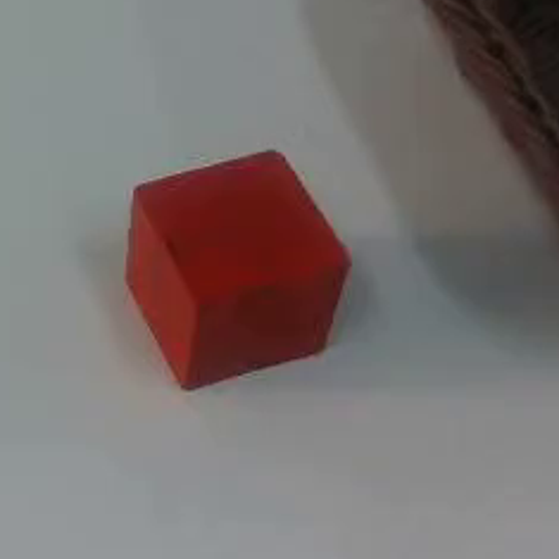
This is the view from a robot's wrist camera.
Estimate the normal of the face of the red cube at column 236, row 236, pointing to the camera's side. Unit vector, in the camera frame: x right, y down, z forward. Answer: (0.13, -0.61, -0.78)
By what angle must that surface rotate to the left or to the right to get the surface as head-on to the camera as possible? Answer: Turn it to the left by 8°
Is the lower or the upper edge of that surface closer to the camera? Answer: The lower edge
